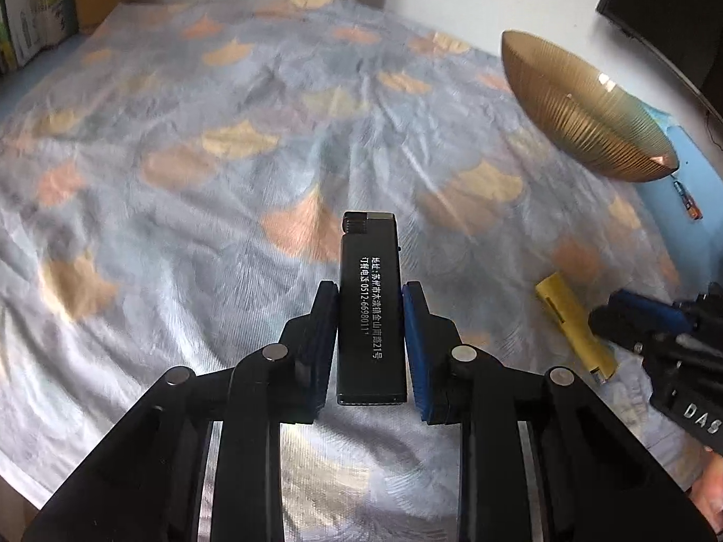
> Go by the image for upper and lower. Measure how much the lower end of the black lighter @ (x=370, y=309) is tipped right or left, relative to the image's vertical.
1 degree left
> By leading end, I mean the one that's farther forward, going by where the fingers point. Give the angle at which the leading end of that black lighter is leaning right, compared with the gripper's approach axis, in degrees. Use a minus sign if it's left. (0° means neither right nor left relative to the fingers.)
2
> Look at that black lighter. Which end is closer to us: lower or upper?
the lower end
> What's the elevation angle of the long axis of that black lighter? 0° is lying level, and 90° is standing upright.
1 degree
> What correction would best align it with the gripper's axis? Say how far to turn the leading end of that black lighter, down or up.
turn it 33 degrees down
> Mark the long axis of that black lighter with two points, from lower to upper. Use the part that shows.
(x=368, y=405) and (x=372, y=212)
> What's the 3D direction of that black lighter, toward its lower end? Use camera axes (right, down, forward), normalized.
x=-0.04, y=0.86, z=-0.51
